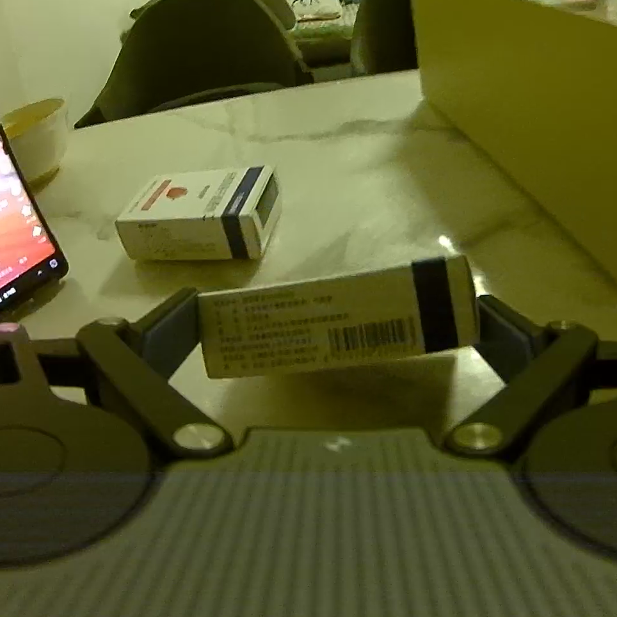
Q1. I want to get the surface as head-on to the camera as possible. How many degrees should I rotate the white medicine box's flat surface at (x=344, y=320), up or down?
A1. Turn it up by 9°.

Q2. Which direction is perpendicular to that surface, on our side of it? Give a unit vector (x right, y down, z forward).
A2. (-0.20, 0.13, -0.97)

